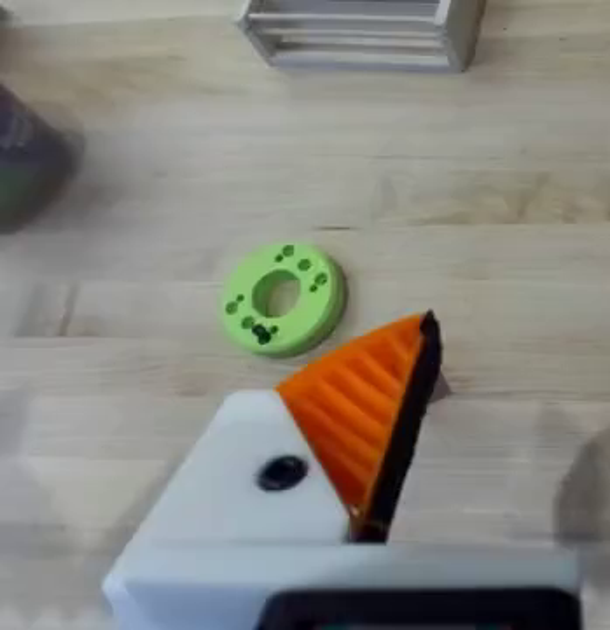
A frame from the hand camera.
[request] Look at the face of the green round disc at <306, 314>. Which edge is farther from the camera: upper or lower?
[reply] the upper edge
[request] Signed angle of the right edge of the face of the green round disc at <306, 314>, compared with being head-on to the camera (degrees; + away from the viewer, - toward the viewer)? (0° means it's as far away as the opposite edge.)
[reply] -29
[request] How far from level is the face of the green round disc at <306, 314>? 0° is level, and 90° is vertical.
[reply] 1°
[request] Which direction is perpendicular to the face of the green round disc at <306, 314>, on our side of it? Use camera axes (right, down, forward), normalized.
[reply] (-0.45, -0.33, -0.83)
